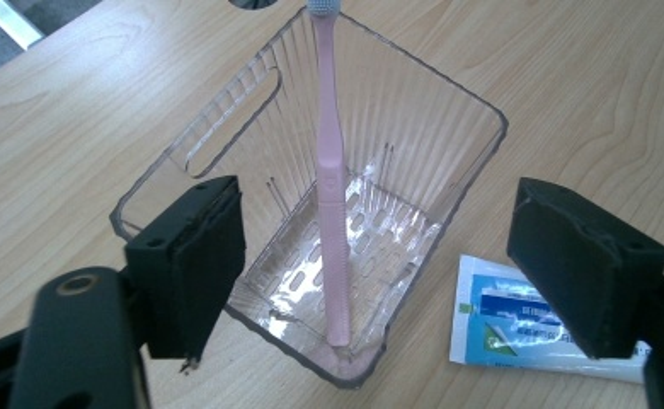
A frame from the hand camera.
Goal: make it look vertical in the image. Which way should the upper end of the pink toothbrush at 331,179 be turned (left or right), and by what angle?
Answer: Turn it 3° right
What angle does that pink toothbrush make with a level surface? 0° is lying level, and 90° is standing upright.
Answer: 40°
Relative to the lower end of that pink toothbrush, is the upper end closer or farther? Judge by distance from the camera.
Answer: Closer
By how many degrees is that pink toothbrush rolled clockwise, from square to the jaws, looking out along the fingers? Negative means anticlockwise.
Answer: -2
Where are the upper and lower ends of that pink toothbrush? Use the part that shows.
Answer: 321,0 and 341,347
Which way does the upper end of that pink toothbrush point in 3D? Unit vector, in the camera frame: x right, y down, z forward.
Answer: (-0.06, -0.95, -0.31)
